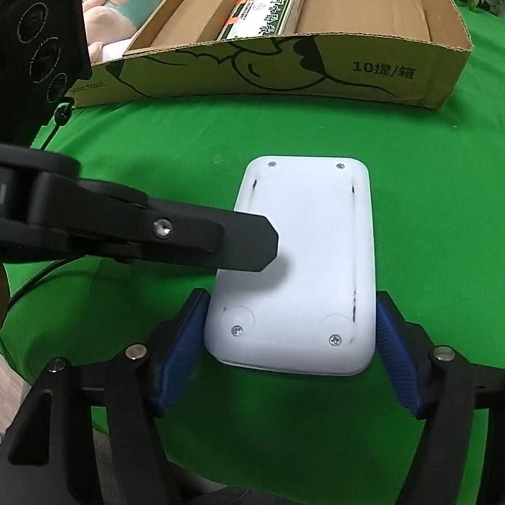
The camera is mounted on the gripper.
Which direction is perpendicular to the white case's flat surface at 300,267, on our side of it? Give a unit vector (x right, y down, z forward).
[-0.19, -0.43, -0.88]
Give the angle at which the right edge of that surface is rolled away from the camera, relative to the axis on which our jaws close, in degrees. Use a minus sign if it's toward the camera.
-5
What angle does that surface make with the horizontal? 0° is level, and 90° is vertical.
1 deg
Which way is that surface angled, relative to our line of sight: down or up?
Up
